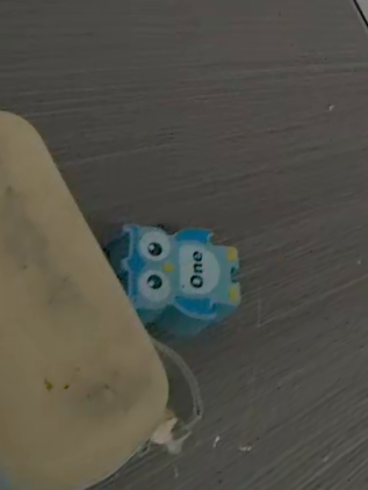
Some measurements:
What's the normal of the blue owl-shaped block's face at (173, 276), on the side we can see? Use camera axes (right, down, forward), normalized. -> x=0.51, y=-0.47, z=-0.72
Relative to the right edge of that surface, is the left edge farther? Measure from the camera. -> No.
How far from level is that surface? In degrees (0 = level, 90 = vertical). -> 1 deg.
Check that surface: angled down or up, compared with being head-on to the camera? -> Up.
